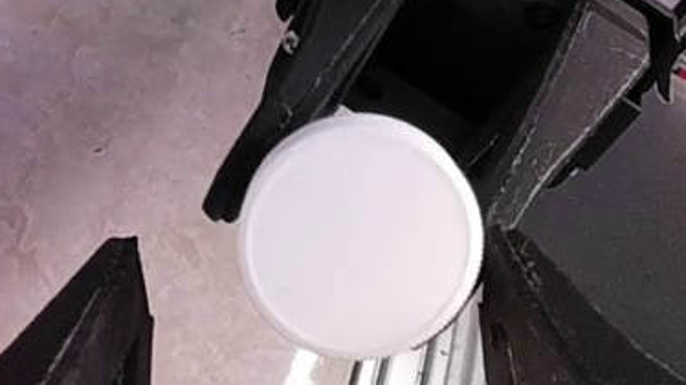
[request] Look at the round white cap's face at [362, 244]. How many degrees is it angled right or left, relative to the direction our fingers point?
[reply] 5° left
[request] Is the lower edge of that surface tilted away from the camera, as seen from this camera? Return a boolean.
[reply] True
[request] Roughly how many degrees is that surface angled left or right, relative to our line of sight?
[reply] 0°
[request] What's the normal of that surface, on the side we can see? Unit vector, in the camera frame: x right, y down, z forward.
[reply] [-0.02, 0.09, -1.00]
